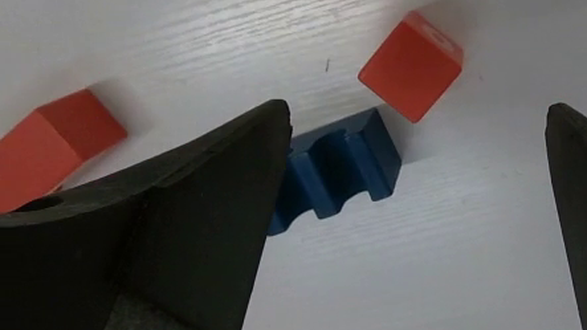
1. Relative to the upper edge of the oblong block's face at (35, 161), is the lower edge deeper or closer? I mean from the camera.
Deeper.
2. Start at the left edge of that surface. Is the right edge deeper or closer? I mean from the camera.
Closer.
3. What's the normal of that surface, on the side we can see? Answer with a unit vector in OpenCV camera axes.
[-0.32, 0.42, -0.85]
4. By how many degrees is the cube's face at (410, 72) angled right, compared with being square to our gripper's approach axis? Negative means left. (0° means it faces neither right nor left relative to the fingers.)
-6
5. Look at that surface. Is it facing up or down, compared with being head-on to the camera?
Down.
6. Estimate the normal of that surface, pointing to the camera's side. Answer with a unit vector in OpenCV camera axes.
[-0.33, 0.40, -0.86]
